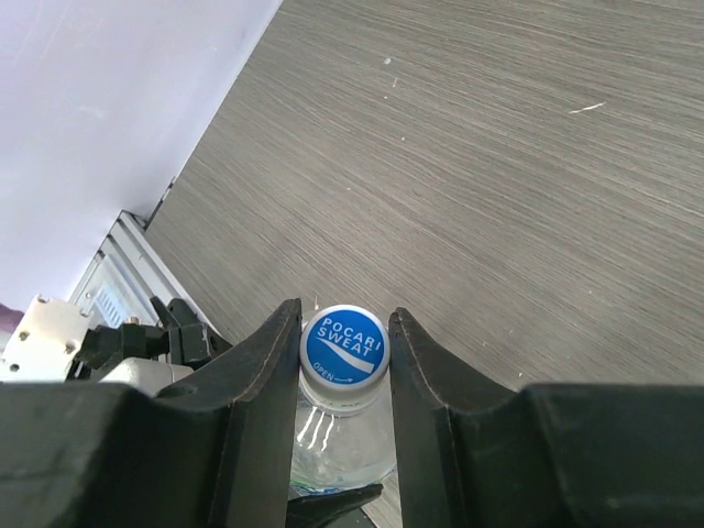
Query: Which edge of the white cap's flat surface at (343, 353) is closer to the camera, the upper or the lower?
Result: the lower edge
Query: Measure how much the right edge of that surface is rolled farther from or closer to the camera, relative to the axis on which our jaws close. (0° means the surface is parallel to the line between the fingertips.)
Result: farther from the camera by 3°
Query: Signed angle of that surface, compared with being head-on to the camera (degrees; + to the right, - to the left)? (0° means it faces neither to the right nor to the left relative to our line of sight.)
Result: 2
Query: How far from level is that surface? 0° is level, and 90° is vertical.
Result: 36°
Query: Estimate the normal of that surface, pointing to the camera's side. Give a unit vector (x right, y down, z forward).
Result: (0.05, -0.48, -0.88)
